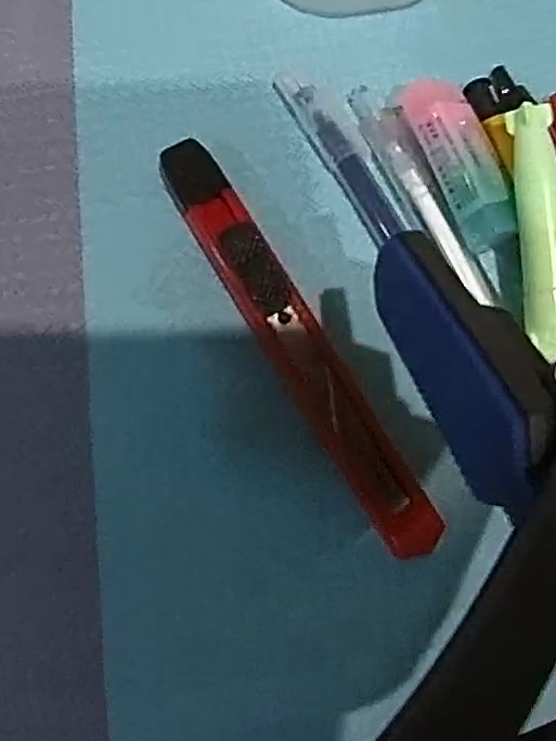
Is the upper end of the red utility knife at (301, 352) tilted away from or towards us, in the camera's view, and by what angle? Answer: Away by 2 degrees.
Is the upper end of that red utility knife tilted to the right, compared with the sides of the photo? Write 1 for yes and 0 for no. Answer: 0
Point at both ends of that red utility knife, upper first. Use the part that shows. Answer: (174, 143) and (426, 556)
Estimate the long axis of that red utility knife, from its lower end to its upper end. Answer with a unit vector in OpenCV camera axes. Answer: (-0.51, -0.86, 0.02)
